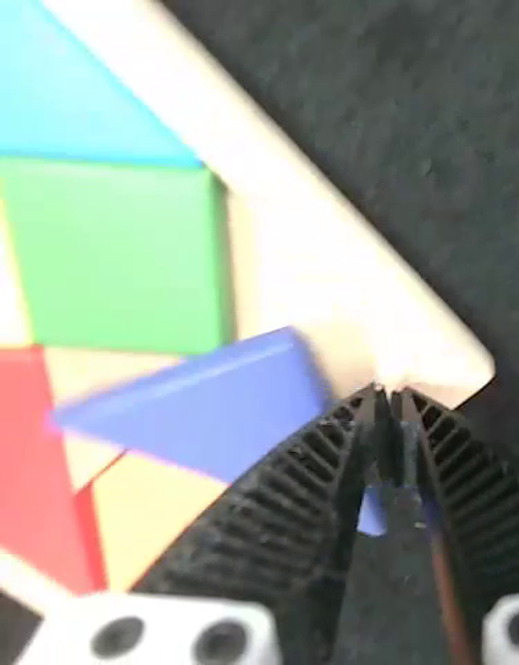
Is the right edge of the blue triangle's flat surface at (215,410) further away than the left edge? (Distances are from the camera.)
No.
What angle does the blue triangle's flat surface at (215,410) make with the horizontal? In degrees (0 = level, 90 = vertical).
2 deg.
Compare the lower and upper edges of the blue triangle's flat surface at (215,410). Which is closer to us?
The upper edge.
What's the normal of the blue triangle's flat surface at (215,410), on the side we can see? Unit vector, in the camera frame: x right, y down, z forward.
(-0.22, 0.44, -0.87)
